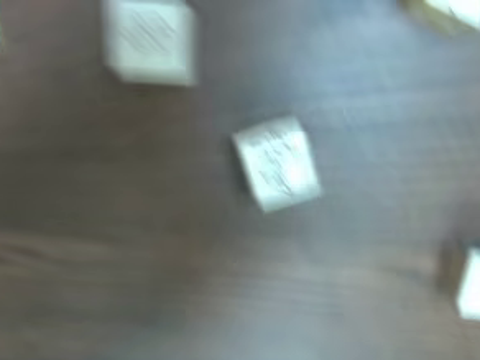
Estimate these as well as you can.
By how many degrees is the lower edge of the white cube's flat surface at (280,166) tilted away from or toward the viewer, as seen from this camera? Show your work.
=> Normal (right, down, forward): x=0.01, y=0.18, z=-0.98
Result: 9° away
